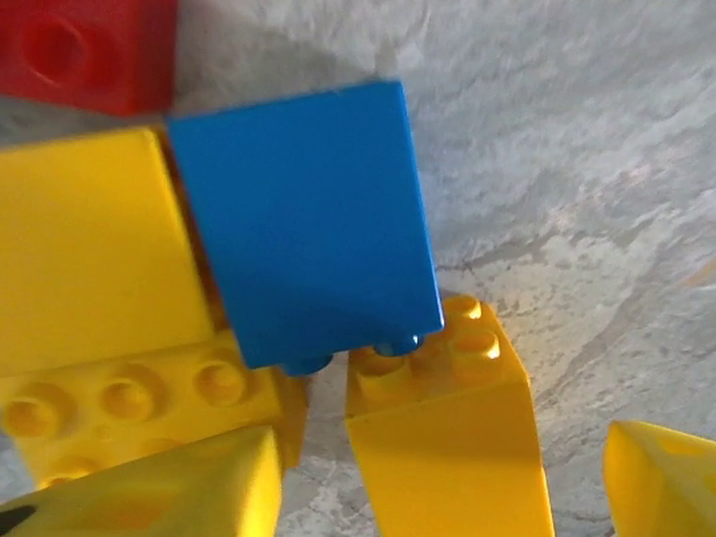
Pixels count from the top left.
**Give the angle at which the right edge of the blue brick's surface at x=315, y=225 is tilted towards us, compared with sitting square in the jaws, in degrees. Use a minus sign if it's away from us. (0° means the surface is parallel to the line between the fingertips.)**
-7

